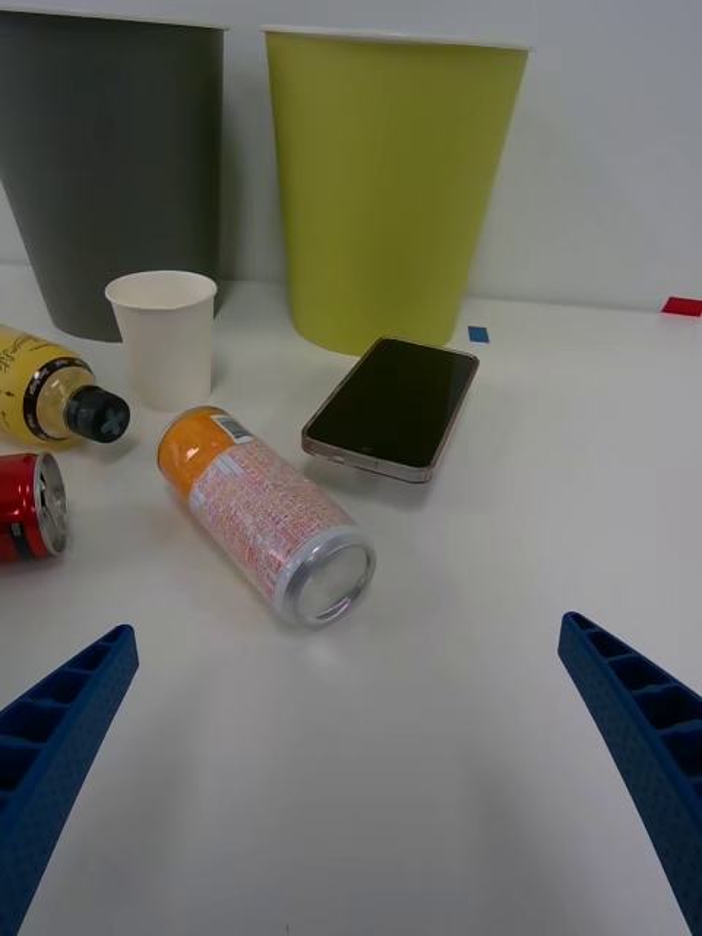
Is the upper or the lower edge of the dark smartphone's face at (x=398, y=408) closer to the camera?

Lower.

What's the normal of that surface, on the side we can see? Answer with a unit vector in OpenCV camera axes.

[0.07, -0.80, -0.60]

